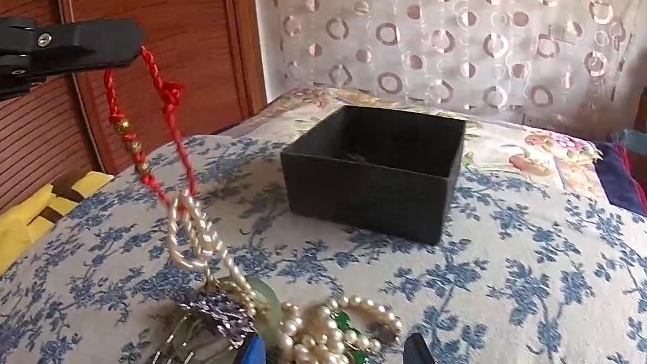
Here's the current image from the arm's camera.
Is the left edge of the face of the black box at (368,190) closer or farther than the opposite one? farther
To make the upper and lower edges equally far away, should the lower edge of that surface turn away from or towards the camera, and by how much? turn it 31° towards the camera
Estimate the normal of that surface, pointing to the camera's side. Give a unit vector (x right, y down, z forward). (-0.43, 0.48, -0.76)
